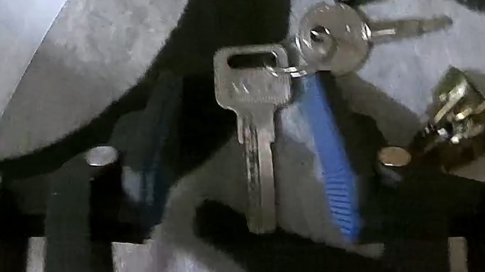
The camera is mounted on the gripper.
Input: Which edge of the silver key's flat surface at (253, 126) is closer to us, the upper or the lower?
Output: the lower edge
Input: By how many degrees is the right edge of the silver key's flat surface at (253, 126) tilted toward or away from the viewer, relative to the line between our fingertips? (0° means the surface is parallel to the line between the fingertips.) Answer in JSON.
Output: {"direction": "away", "degrees": 1}
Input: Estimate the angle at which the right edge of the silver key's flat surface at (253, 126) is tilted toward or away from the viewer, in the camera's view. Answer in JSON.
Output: {"direction": "away", "degrees": 2}
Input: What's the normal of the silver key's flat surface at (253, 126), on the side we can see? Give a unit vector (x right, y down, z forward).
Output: (0.01, -0.16, -0.99)
